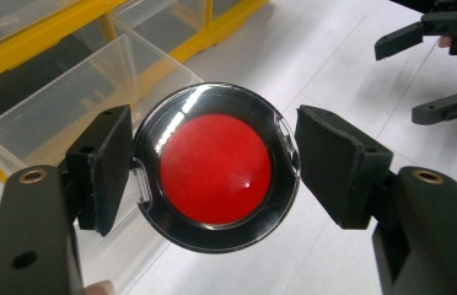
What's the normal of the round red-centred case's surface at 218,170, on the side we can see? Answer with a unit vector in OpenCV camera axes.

(0.13, -0.16, -0.98)

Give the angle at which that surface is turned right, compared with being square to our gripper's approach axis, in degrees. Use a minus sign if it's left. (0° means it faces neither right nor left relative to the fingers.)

1

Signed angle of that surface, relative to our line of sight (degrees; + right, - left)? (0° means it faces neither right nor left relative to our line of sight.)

5

